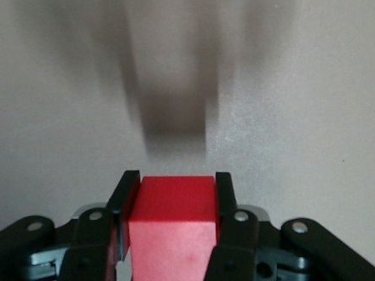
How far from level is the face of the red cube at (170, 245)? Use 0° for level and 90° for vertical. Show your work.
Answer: Normal (right, down, forward): [-0.08, 0.36, -0.93]
Up: [-0.05, 0.55, -0.83]
Result: 13 deg
